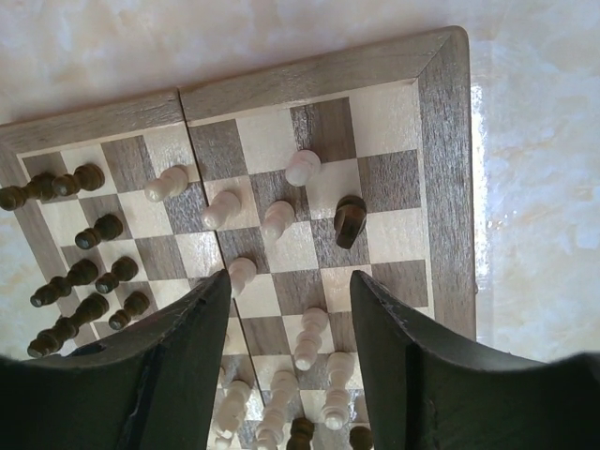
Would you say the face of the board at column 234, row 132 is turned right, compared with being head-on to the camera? no
